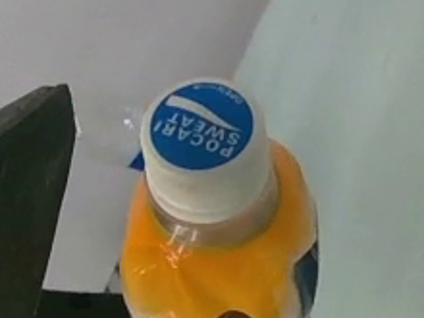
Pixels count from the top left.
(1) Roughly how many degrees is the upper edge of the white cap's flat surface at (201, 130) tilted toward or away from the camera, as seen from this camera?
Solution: 25° away.
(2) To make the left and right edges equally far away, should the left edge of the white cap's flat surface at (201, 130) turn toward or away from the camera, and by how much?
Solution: Turn it 1° toward the camera.
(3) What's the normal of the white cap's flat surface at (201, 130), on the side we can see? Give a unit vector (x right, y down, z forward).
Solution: [0.00, -0.39, -0.92]
